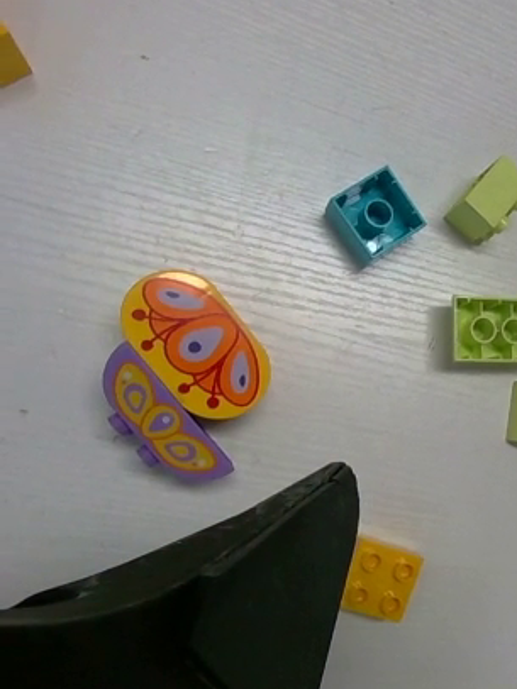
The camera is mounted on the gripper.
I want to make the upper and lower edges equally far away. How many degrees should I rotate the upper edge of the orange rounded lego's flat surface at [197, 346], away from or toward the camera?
Turn it 5° toward the camera.

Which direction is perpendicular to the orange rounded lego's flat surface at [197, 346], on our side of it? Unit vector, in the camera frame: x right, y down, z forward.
[0.05, -0.09, -1.00]

